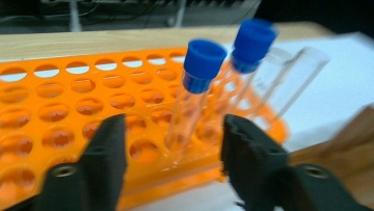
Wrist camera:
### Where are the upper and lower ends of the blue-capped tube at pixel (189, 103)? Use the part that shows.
(209, 40) and (169, 162)

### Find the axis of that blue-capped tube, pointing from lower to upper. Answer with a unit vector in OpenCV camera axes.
x=0.22, y=-0.70, z=-0.68

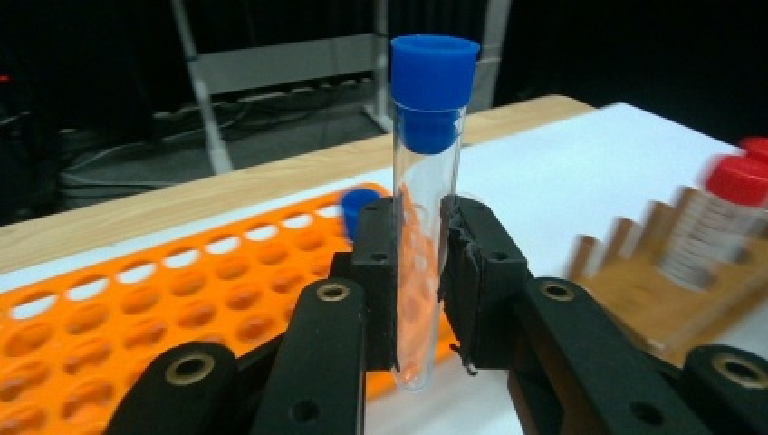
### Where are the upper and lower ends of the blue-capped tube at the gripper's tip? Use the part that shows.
(431, 35) and (413, 391)

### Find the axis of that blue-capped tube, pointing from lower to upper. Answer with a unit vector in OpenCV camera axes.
x=-0.01, y=-0.83, z=-0.56

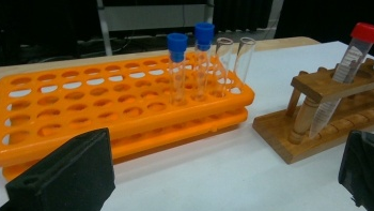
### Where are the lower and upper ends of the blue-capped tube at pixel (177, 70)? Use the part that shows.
(178, 104) and (176, 33)

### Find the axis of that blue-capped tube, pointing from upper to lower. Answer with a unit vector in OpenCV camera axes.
x=0.00, y=0.79, z=0.62

